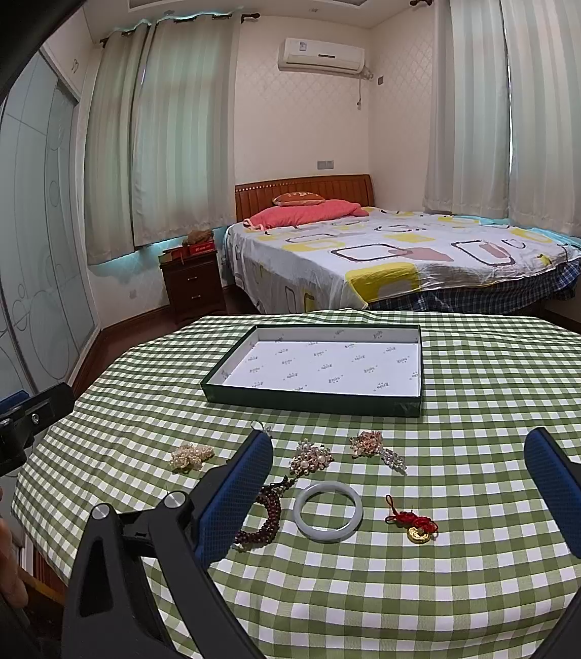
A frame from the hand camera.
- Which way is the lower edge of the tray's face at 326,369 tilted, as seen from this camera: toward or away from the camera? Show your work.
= Normal (right, down, forward): x=-0.17, y=-0.89, z=-0.42
Result: toward the camera
